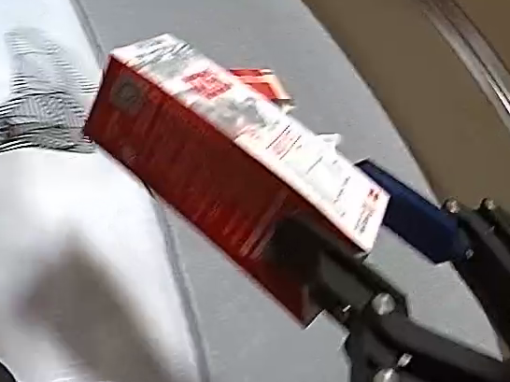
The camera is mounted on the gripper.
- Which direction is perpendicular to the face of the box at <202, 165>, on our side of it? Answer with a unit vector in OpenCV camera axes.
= [-0.36, 0.34, -0.87]
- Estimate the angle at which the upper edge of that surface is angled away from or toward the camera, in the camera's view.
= 20° toward the camera.
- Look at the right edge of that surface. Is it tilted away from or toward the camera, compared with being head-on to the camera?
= Toward the camera.
